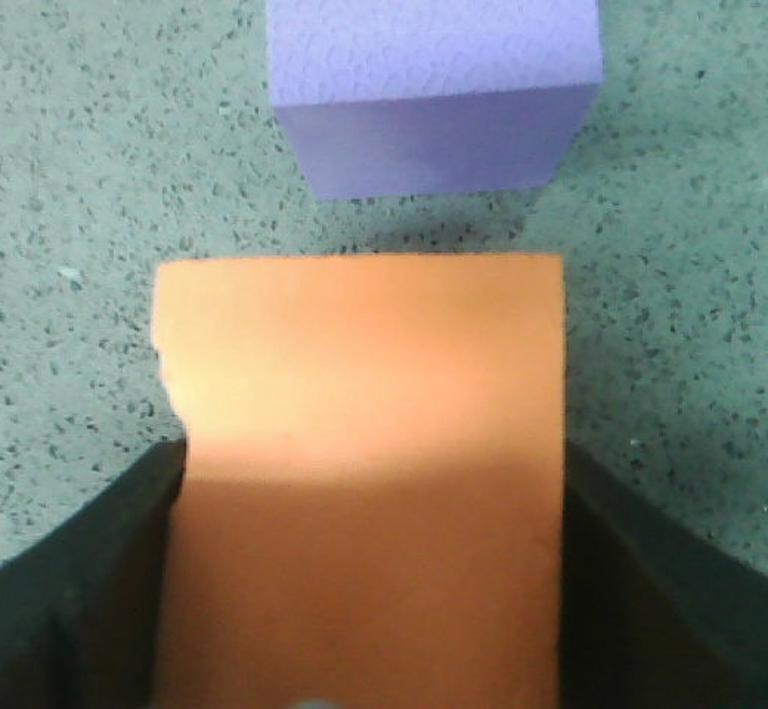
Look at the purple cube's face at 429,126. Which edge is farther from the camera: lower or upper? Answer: Lower.
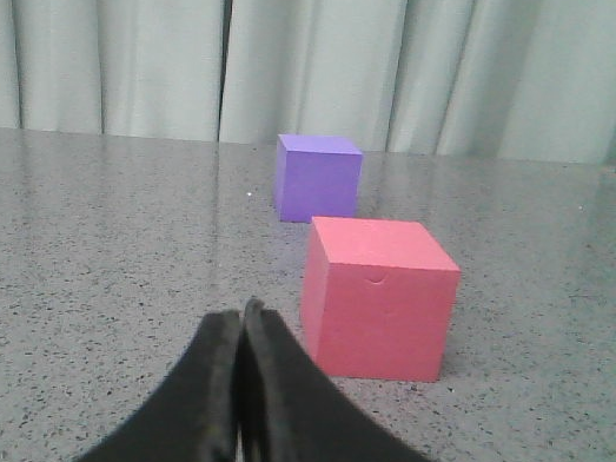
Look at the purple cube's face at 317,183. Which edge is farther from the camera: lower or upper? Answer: Lower.
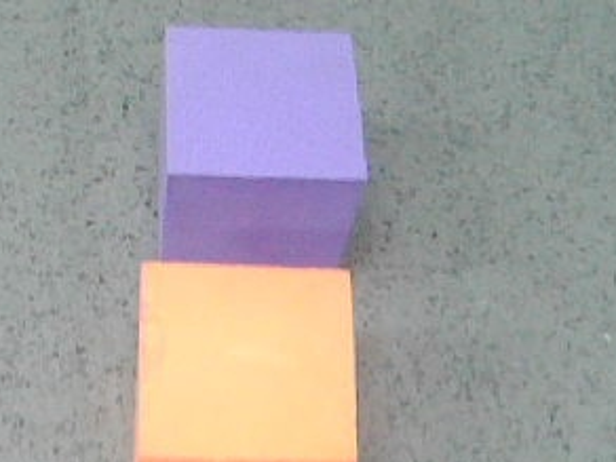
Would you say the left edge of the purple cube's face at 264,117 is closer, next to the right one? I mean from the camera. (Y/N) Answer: Y
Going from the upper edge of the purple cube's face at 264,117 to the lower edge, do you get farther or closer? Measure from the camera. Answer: Closer.
